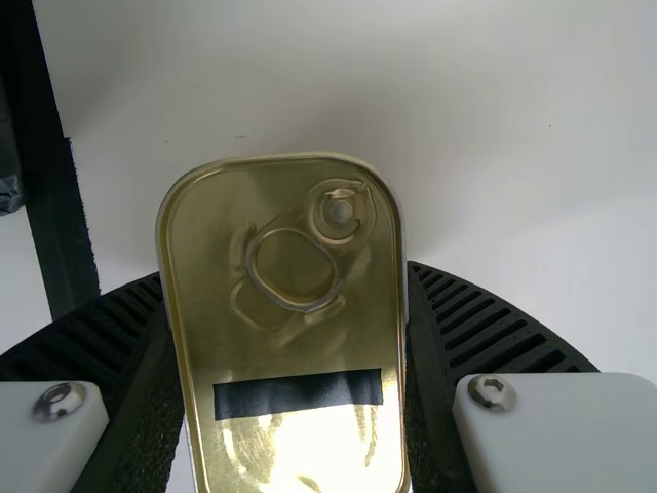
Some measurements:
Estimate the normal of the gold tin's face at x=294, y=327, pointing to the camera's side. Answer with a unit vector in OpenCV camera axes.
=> (0.07, 0.12, -0.99)
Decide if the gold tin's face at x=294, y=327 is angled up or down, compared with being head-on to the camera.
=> down
